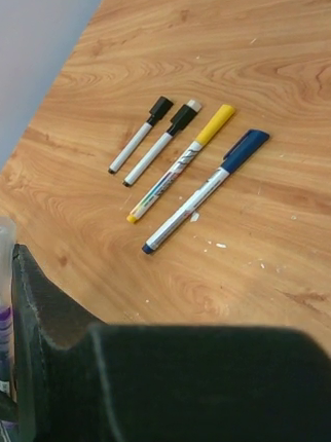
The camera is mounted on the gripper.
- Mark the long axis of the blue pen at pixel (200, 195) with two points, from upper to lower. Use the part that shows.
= (263, 131) and (144, 251)
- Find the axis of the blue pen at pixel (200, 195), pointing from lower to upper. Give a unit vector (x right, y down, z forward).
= x=0.67, y=-0.73, z=-0.13
